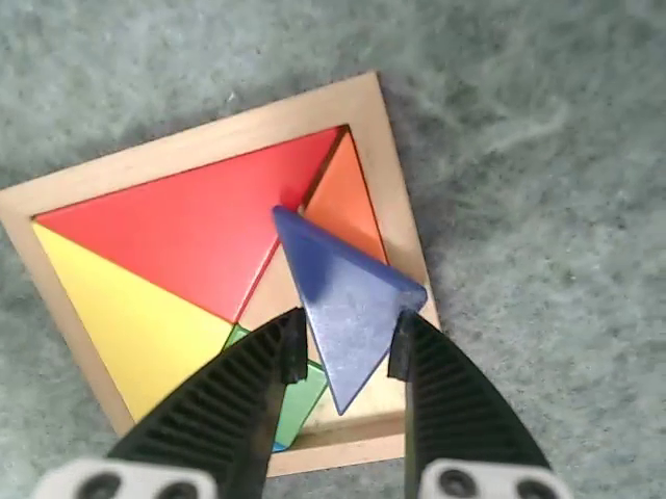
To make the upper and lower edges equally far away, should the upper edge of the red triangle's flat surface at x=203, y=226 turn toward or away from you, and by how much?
turn it away from me by 20°
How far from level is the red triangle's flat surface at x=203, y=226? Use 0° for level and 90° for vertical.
1°
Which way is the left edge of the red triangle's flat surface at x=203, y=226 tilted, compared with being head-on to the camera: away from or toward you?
away
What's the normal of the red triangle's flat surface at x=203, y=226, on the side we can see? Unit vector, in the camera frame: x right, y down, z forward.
(-0.16, 0.36, -0.92)
